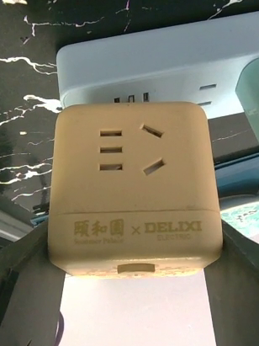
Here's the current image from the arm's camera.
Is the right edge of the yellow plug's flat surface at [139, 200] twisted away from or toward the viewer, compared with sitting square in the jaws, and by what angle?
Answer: away from the viewer by 1 degree
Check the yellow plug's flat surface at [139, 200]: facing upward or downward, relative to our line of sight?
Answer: upward
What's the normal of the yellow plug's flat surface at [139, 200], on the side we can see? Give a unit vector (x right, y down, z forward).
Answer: (-0.02, -0.36, -0.93)
